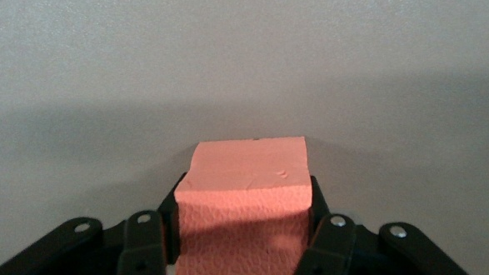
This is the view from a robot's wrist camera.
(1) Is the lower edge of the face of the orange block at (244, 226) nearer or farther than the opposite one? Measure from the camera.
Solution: Farther.
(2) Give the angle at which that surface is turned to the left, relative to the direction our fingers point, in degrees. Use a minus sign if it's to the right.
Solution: 0
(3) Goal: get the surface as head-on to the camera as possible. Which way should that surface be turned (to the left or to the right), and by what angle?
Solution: Turn it 4° to the right.
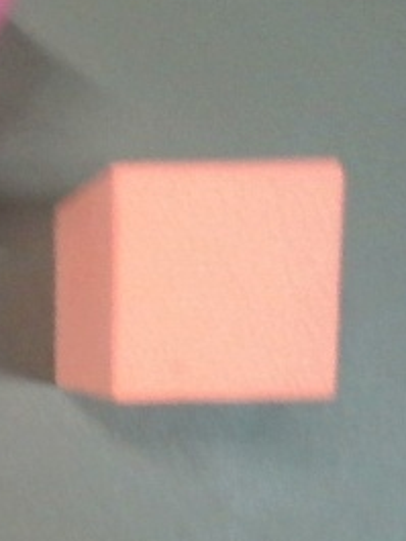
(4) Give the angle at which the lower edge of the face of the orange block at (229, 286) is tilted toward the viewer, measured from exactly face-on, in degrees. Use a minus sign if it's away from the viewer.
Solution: 3
